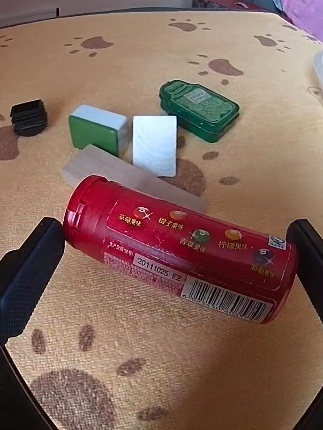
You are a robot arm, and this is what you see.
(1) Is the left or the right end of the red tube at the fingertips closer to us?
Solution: Right
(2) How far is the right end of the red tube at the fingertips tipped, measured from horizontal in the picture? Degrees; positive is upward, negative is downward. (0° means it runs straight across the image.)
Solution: -22
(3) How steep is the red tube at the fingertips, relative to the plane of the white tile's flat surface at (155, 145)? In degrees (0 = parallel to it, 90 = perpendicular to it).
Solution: 22 degrees
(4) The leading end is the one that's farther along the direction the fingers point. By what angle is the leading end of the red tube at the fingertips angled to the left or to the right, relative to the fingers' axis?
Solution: Left by 69 degrees
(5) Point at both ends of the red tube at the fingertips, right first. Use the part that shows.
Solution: (291, 290) and (68, 201)
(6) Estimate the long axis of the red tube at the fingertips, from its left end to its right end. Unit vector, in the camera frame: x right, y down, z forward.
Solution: x=0.90, y=0.37, z=-0.23
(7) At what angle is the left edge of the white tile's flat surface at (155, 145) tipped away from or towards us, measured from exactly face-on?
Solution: Towards by 3 degrees
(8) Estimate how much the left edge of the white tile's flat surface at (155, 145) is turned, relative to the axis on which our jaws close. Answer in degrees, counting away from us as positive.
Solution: -6
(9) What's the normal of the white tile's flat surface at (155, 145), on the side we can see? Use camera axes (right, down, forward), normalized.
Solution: x=0.08, y=0.20, z=-0.98
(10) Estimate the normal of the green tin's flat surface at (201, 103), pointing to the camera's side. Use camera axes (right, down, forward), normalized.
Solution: x=0.07, y=-0.51, z=-0.86
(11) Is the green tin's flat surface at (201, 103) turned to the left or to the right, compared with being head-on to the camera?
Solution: Right
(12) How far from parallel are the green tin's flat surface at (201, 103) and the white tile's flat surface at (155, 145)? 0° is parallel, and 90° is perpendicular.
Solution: 43 degrees
